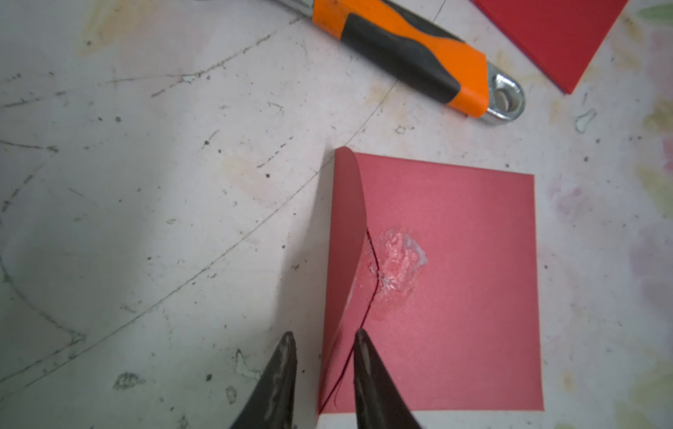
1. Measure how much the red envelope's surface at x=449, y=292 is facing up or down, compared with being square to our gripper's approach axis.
Up by 33°.
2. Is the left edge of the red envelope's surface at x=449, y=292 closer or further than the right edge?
Closer.
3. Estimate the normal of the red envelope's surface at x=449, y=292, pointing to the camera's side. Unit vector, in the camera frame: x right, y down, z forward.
(0.19, -0.08, -0.98)
